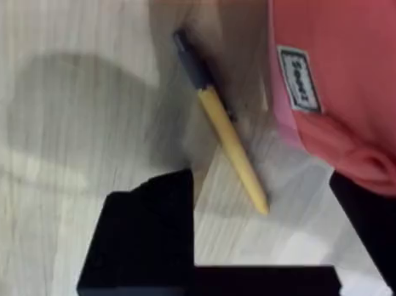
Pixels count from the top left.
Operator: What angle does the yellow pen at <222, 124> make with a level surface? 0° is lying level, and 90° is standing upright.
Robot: 0 deg
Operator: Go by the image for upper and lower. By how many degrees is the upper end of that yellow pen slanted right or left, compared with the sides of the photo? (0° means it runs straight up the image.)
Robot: left by 26 deg
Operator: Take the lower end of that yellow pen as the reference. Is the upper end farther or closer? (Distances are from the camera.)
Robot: closer
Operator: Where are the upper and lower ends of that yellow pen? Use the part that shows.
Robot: <176, 31> and <266, 214>
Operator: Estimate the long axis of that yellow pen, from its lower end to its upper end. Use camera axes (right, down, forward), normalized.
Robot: (-0.43, -0.75, -0.51)
